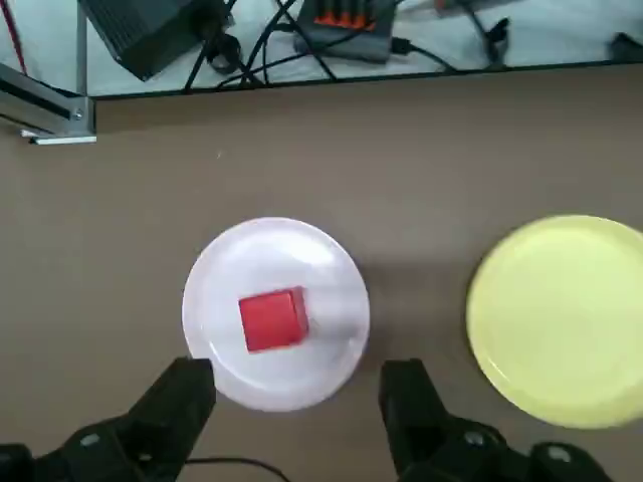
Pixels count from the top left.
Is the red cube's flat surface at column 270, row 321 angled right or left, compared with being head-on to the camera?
Left.
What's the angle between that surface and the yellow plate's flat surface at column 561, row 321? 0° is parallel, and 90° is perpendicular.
2°.
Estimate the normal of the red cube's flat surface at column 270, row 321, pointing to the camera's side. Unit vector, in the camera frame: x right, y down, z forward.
x=-0.09, y=-0.01, z=-1.00
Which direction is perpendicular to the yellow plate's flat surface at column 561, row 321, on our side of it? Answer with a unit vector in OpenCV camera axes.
x=-0.11, y=-0.04, z=-0.99
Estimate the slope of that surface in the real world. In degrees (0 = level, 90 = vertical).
1°.
